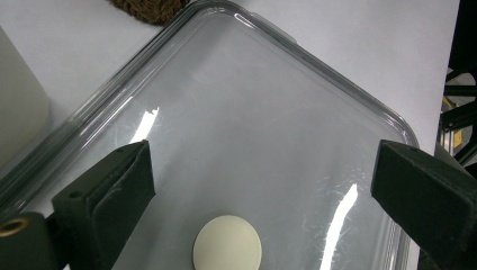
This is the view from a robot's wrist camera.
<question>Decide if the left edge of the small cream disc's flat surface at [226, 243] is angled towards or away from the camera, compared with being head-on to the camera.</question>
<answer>towards</answer>
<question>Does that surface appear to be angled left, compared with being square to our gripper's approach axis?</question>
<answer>no</answer>
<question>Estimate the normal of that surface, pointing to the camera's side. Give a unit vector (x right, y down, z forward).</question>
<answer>(0.31, -0.34, -0.89)</answer>
